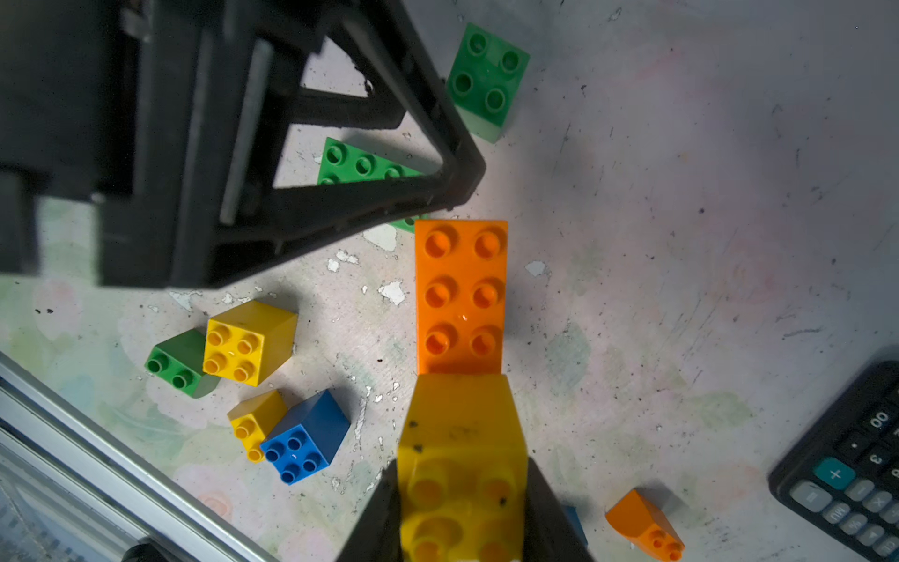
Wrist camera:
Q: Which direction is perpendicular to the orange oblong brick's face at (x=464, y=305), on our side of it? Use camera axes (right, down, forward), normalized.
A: x=0.03, y=0.14, z=-0.99
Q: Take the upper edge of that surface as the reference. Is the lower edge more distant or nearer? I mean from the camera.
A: more distant
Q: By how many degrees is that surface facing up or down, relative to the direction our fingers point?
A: up by 17 degrees
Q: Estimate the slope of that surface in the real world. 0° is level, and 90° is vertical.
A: 5 degrees
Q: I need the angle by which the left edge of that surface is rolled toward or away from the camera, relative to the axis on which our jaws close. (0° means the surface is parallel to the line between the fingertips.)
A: toward by 3 degrees
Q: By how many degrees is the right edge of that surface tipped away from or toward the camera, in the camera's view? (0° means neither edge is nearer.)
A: away by 4 degrees
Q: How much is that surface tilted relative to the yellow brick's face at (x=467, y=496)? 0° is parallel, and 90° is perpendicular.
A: 5 degrees
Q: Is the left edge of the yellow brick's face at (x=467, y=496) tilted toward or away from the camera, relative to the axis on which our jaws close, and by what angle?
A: toward by 3 degrees
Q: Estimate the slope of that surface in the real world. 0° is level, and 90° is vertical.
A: 10 degrees
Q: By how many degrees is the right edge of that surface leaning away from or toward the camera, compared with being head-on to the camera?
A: away by 6 degrees
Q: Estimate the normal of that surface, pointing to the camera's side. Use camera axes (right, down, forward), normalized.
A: x=0.04, y=0.05, z=-1.00
